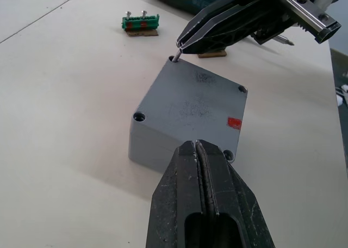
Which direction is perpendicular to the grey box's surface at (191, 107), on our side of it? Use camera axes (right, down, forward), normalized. [0.22, -0.55, -0.81]
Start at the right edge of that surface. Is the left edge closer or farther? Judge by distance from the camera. closer
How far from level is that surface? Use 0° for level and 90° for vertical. 2°
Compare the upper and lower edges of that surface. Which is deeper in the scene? upper
